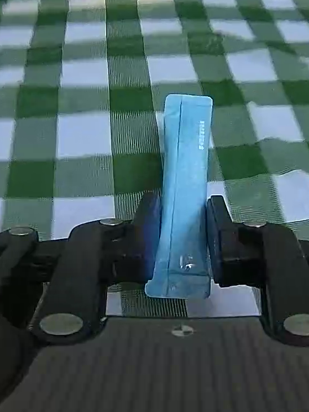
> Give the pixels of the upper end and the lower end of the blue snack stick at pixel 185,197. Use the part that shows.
191,95 and 179,298
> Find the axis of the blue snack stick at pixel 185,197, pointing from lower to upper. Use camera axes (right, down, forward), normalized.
(0.09, -0.87, 0.49)
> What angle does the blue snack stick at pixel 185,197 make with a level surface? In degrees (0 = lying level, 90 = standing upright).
5°
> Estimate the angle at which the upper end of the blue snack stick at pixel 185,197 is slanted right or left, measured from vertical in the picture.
right by 3°
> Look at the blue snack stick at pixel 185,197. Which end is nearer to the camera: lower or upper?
the lower end
